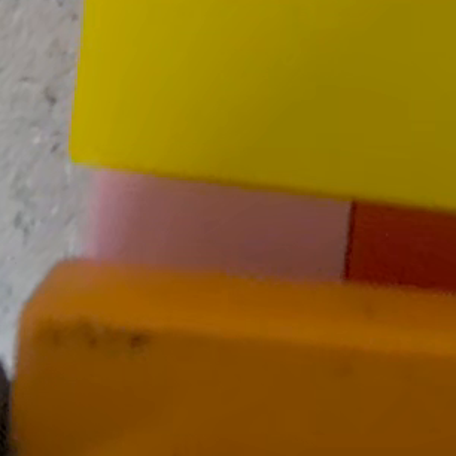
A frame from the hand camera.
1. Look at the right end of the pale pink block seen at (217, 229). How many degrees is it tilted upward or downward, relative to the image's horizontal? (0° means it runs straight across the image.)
7 degrees down
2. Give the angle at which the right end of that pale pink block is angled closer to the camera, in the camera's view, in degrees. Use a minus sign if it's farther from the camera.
6
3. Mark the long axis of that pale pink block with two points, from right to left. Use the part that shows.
(347, 245) and (86, 213)
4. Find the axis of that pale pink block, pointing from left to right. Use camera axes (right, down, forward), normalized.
(0.99, 0.12, -0.10)
